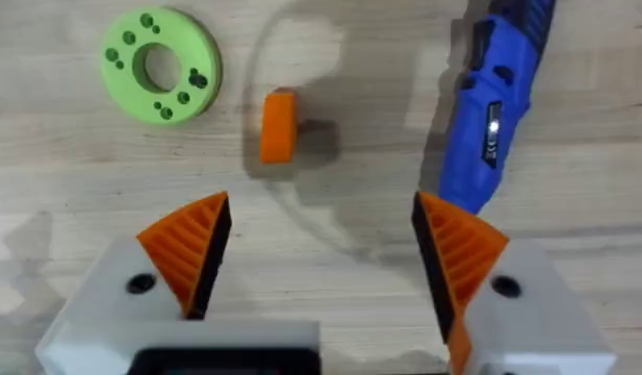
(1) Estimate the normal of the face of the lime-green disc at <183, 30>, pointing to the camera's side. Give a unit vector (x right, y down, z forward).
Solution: (0.01, 0.29, -0.96)
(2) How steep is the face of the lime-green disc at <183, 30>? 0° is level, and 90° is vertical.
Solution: 1°
